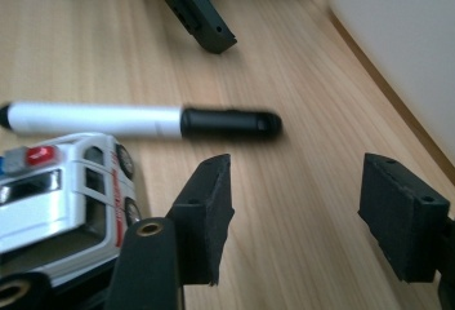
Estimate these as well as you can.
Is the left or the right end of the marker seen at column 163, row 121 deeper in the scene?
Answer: Left.
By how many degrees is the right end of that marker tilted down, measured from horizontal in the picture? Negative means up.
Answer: 2
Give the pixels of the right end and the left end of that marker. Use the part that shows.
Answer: column 281, row 125 and column 0, row 117
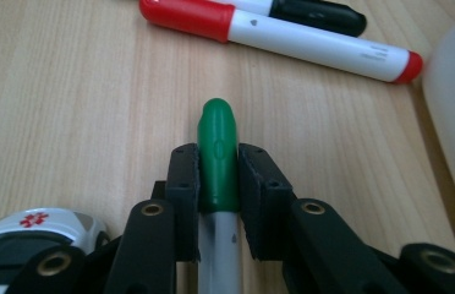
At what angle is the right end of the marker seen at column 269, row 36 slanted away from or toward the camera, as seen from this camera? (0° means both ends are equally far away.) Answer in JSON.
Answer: {"direction": "away", "degrees": 6}
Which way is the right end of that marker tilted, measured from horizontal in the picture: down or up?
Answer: Down.
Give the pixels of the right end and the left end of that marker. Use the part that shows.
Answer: column 420, row 69 and column 139, row 8
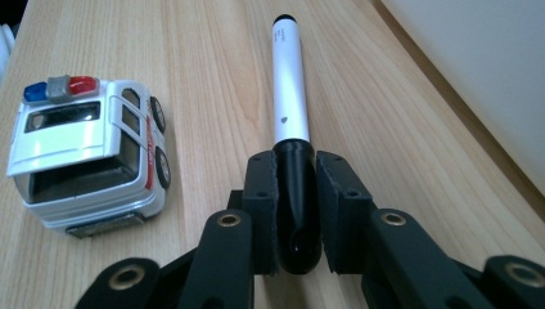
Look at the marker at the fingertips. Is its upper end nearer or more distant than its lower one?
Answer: More distant.
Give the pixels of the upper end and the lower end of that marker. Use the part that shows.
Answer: column 283, row 14 and column 304, row 273
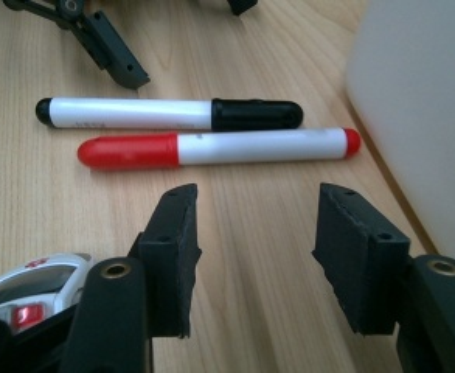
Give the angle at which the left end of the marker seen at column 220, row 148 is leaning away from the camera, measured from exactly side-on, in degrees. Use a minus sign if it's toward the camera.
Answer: -4
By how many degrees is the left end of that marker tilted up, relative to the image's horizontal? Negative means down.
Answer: -2
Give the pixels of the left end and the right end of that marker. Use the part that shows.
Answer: column 78, row 154 and column 359, row 143
